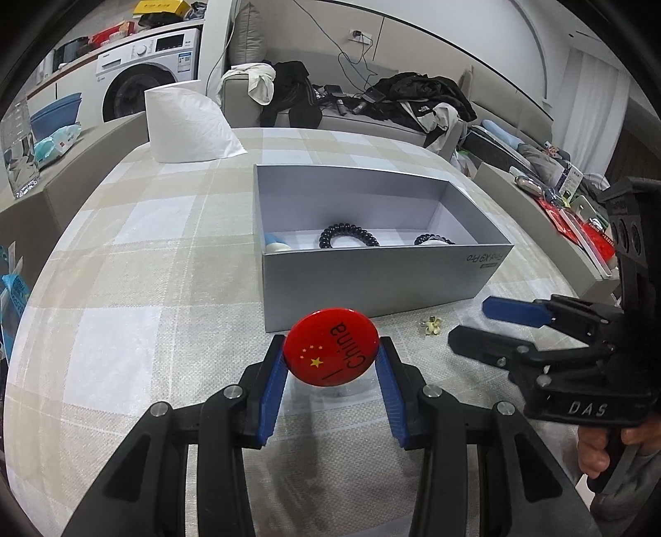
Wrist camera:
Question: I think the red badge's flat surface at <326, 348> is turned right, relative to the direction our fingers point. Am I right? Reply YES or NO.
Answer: YES

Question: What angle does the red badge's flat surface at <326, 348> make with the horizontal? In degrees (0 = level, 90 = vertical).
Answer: 62 degrees.

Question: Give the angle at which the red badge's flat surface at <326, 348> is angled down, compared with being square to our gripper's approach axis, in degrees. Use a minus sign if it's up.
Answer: 5

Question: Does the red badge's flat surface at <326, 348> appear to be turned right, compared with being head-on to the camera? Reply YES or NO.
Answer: YES

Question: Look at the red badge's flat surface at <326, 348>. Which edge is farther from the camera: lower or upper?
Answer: Lower.

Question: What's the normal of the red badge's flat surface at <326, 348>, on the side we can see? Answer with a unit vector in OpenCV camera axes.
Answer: (0.16, 0.30, -0.94)

